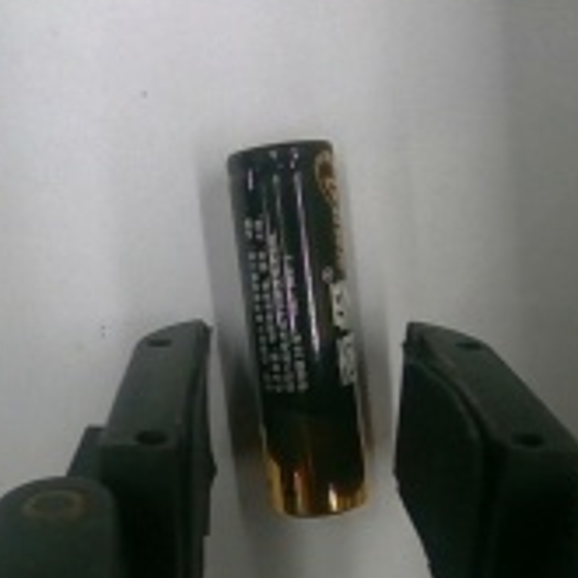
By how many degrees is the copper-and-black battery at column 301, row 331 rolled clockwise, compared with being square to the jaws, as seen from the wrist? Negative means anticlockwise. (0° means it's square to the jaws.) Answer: -10
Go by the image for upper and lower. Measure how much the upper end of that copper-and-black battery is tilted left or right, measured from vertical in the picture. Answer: left by 8 degrees
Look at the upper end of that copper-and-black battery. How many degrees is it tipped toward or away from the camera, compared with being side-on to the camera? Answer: toward by 6 degrees
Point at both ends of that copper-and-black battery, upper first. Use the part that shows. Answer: column 273, row 144 and column 328, row 514
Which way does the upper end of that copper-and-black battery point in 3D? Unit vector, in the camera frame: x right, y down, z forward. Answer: (-0.15, -0.99, -0.04)
